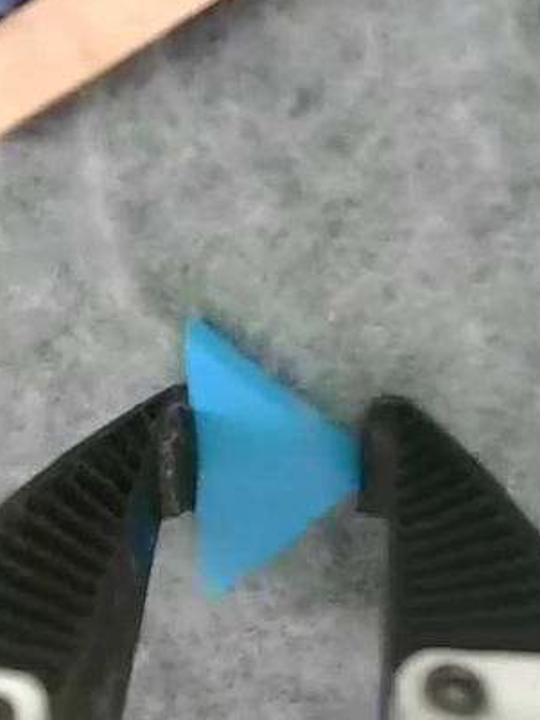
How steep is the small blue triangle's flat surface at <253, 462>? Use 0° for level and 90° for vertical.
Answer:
2 degrees
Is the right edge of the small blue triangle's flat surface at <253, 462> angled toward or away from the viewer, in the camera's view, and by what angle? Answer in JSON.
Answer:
{"direction": "toward", "degrees": 6}
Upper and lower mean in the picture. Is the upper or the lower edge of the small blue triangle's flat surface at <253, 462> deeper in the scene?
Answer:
lower
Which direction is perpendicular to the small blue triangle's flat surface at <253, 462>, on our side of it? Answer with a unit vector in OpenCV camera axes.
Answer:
x=-0.07, y=0.53, z=-0.85
